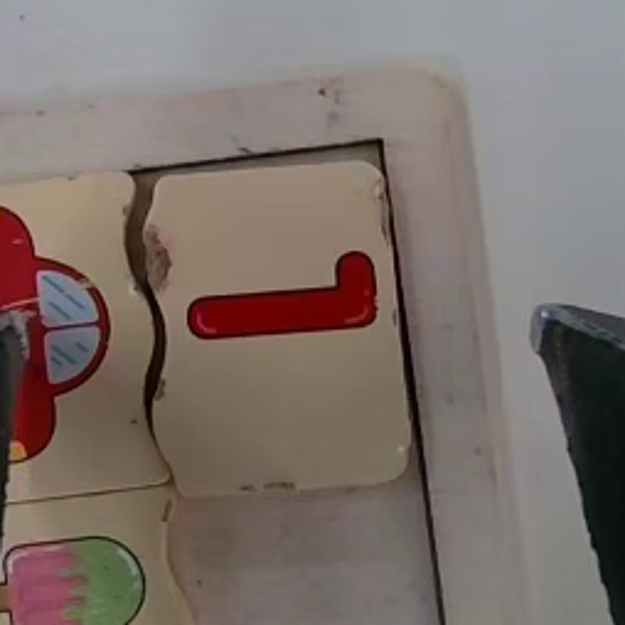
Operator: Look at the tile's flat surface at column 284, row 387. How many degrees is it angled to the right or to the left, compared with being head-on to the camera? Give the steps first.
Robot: Normal (right, down, forward): (0.09, -0.01, -1.00)
Result: 4 deg right
